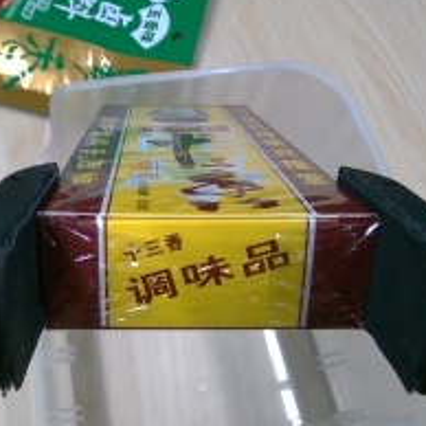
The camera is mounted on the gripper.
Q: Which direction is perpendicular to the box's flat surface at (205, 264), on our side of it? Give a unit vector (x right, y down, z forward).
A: (0.14, 0.38, -0.91)
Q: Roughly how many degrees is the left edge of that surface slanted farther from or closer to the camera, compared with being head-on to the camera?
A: Closer by 8°
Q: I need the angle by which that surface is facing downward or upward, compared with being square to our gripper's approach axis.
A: Up by 1°
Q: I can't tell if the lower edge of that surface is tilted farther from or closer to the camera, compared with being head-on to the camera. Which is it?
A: Farther
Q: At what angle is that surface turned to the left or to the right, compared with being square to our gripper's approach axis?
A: Right by 1°
